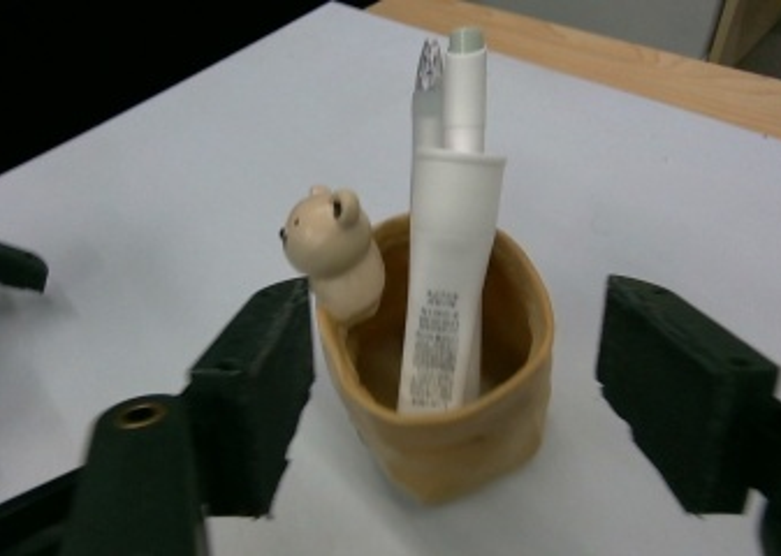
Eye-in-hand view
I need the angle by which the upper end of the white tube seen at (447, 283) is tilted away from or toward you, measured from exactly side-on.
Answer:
toward by 11°
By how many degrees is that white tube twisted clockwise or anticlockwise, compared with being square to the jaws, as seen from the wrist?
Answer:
clockwise by 3°
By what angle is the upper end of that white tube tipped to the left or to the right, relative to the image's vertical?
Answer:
right by 4°
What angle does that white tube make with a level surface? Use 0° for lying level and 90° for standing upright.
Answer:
48°
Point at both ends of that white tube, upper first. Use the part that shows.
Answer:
(456, 150) and (437, 416)
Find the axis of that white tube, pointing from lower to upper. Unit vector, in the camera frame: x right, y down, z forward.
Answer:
(0.05, -0.98, -0.18)
